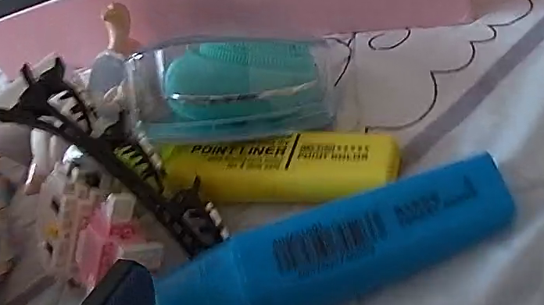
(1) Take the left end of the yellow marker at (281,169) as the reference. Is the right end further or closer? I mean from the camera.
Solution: closer
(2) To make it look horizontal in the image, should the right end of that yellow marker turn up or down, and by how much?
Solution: turn it down by 2°
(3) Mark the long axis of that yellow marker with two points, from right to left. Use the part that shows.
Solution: (400,165) and (163,172)
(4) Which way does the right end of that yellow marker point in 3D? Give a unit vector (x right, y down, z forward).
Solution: x=0.93, y=-0.04, z=-0.36
